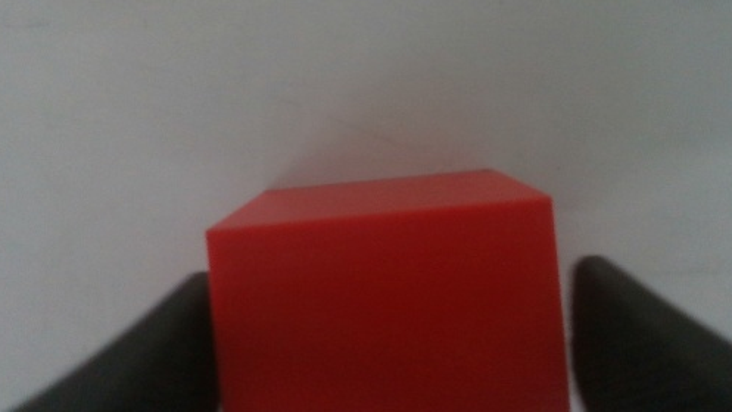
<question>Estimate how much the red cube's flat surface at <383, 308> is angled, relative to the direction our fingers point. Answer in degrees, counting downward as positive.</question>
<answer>-24</answer>
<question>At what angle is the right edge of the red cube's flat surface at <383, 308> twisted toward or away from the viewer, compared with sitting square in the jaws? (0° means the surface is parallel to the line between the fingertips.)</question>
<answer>3° away from the viewer</answer>
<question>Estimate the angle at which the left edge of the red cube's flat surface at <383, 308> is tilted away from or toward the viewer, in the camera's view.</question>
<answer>2° toward the viewer</answer>
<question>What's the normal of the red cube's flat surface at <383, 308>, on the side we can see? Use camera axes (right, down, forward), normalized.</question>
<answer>[0.02, 0.05, -1.00]</answer>
